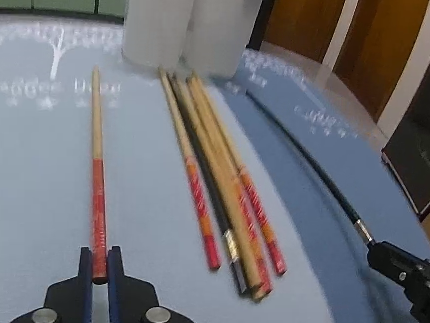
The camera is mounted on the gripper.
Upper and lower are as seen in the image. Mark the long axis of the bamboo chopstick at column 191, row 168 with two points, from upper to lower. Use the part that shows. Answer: column 160, row 68 and column 214, row 270
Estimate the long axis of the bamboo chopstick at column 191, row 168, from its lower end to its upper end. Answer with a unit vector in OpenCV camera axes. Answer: (-0.25, -0.69, 0.68)
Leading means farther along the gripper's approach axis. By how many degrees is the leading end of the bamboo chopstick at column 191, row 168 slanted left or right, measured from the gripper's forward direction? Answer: Right by 1°
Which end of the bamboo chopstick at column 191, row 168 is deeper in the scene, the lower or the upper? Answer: Upper
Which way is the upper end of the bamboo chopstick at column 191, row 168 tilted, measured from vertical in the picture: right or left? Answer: Left
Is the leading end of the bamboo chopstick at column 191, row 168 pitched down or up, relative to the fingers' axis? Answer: Up
